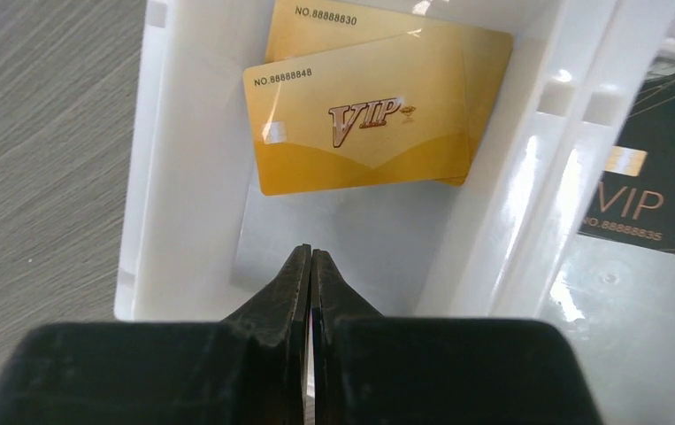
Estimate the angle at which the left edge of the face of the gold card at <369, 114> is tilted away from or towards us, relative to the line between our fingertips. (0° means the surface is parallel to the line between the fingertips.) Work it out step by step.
Normal (right, down, forward): (-0.21, 0.19, -0.96)
Line between the fingertips: (1.00, 0.01, 0.05)
Result: 15 degrees away from us

